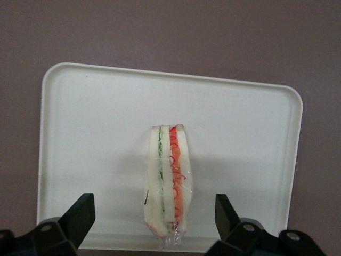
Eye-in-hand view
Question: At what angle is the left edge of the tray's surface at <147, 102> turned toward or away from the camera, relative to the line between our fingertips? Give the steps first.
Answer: Normal (right, down, forward): [0.08, 0.06, -1.00]
Line between the fingertips: [1.00, -0.01, 0.00]
Result: toward the camera by 5°

